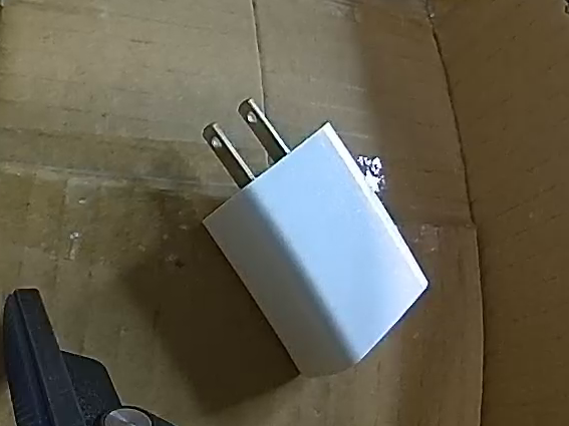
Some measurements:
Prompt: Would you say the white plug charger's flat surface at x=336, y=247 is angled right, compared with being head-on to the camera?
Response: yep

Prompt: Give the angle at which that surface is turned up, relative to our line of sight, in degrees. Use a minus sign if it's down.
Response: 18

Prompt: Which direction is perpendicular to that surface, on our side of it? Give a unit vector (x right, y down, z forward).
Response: (0.50, -0.31, -0.81)

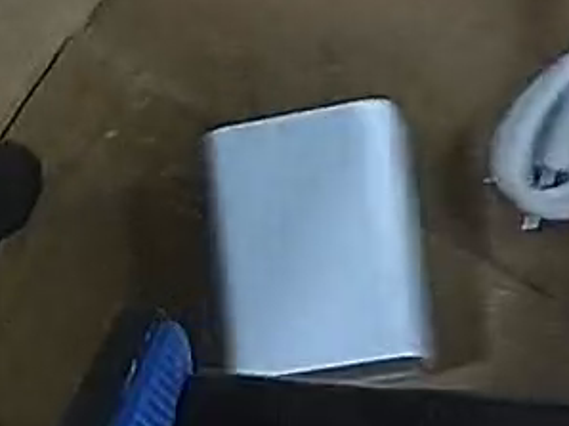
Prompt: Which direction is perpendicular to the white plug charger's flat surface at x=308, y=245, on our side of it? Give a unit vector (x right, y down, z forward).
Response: (-0.23, -0.28, -0.93)

